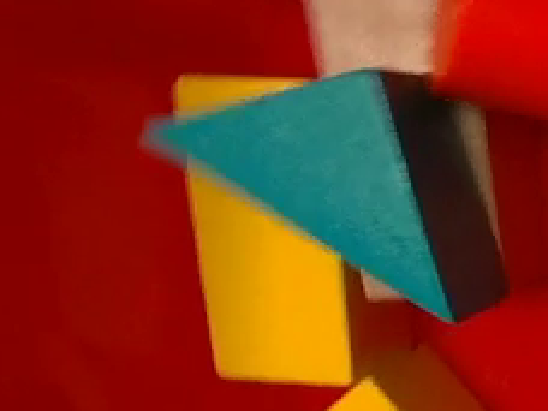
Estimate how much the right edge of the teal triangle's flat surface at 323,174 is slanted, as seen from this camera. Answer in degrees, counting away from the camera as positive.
-33
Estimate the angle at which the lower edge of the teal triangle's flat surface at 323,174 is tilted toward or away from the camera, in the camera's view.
Away from the camera by 5 deg.
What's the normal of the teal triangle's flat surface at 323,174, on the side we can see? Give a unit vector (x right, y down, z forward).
(-0.58, 0.11, -0.81)
